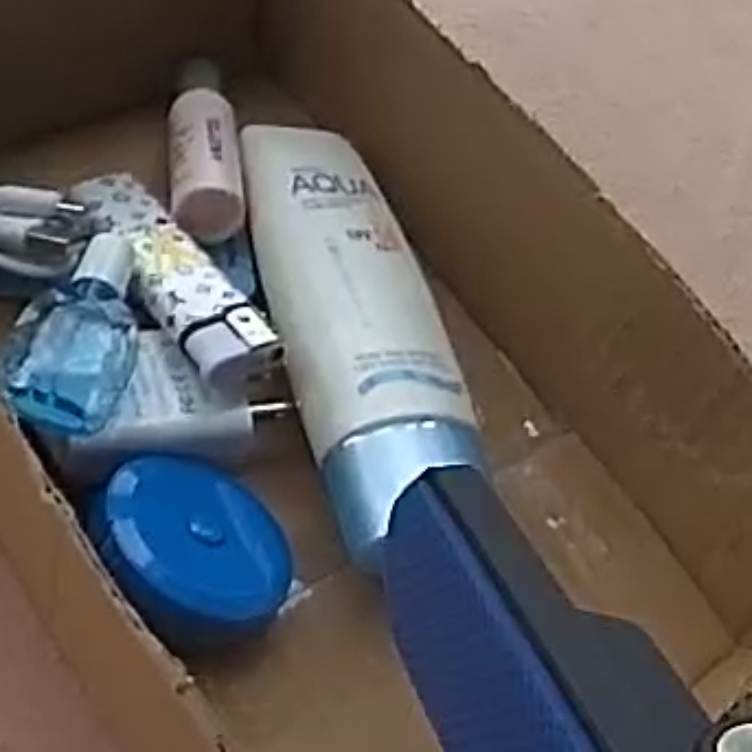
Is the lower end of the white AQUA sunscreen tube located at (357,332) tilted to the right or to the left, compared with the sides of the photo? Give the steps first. Ends: lower (418,552); upper (289,112)
Result: Right
